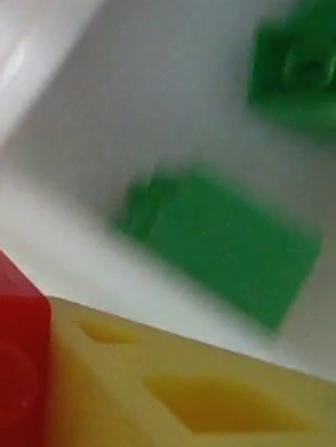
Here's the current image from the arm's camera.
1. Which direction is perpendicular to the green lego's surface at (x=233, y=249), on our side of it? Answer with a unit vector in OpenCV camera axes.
x=0.41, y=-0.16, z=-0.90
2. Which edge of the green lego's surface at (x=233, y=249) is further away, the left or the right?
right
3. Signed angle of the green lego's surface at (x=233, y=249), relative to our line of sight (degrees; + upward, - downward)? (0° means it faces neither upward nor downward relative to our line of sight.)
9
